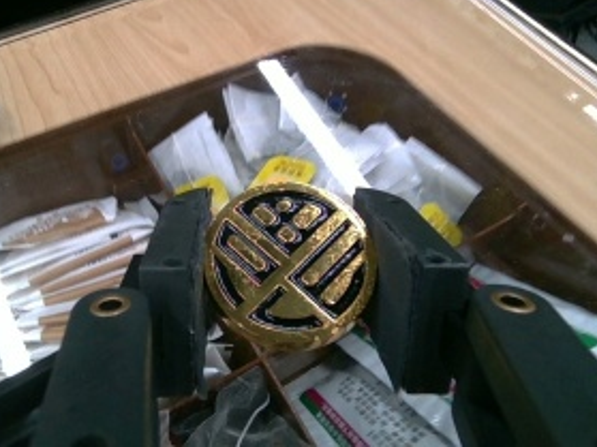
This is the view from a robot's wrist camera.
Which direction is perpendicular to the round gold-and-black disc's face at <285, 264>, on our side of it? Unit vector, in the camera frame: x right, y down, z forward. x=0.07, y=-0.52, z=-0.85
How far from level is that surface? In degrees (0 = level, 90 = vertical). 3°
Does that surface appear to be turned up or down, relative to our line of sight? up
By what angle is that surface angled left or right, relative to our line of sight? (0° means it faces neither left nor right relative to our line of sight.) 3° right
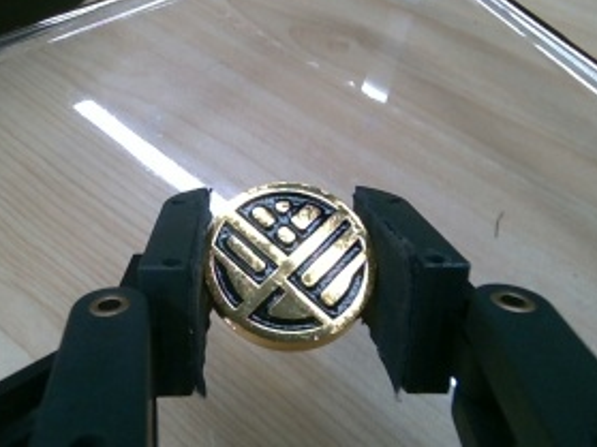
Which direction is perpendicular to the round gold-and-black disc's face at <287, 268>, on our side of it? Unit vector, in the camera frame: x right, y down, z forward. x=0.02, y=-0.42, z=-0.91
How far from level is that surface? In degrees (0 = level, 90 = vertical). 3°
